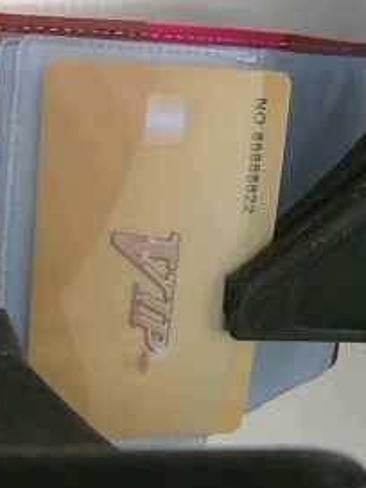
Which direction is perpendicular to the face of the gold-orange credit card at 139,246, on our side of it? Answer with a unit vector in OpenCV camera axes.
x=0.37, y=0.24, z=-0.90
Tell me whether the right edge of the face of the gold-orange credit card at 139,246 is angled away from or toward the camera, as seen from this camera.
Away.
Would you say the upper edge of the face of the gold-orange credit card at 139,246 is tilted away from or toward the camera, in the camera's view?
Toward.
